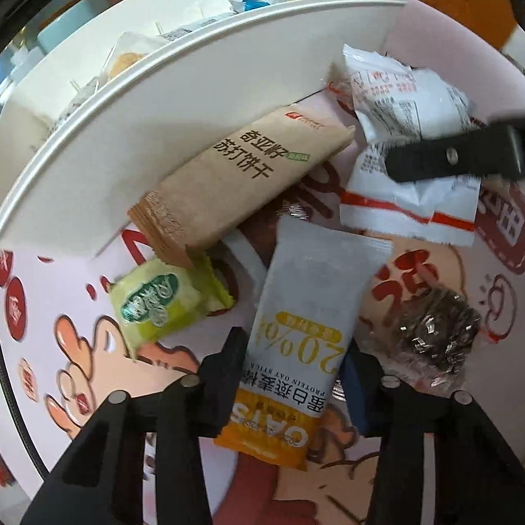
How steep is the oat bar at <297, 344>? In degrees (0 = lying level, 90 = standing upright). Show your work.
Ends: lower <260, 460>; upper <330, 224>
Axis, upper to lower (right, down, forward): x=-0.28, y=0.95, z=-0.12
Up: x=-0.09, y=-0.20, z=-0.97
Result: 3 degrees.
